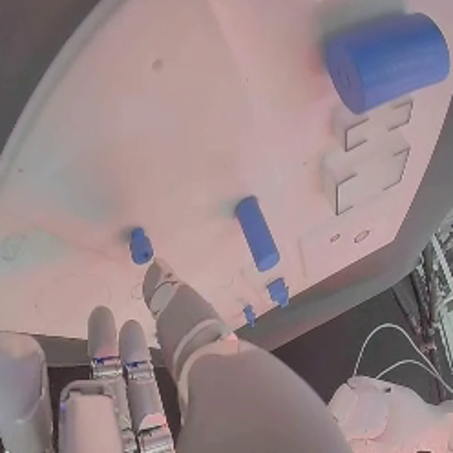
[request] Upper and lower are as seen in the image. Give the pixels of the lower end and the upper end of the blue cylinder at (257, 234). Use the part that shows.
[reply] (271, 268) and (242, 200)
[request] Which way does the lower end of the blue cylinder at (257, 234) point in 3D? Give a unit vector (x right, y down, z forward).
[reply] x=0.35, y=0.73, z=-0.59
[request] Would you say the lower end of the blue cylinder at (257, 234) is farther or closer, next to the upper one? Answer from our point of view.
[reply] closer
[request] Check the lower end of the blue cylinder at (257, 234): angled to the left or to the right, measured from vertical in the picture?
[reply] right
